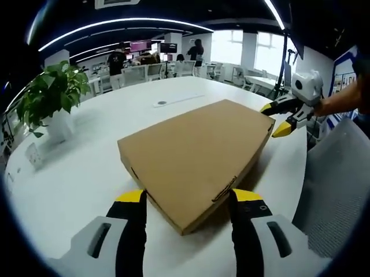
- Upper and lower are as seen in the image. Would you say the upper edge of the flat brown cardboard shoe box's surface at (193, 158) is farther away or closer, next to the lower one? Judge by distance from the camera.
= Farther away
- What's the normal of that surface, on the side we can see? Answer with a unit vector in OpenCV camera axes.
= (0.02, -0.78, -0.63)
